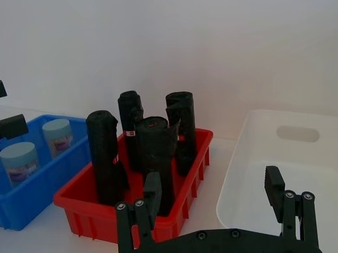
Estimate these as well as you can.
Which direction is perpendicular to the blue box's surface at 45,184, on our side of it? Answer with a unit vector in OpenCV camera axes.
(0.93, 0.18, -0.33)
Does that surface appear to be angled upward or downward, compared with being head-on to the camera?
down
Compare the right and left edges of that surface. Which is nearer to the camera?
left
